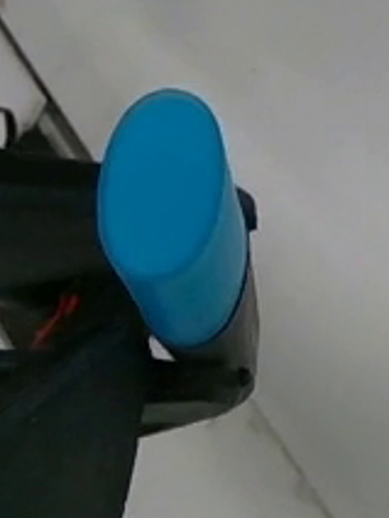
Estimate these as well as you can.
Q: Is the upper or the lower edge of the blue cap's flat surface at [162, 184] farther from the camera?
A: Upper.
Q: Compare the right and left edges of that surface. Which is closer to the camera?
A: Right.
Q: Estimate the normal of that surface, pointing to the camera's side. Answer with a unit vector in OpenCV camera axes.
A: (-0.22, -0.28, -0.93)
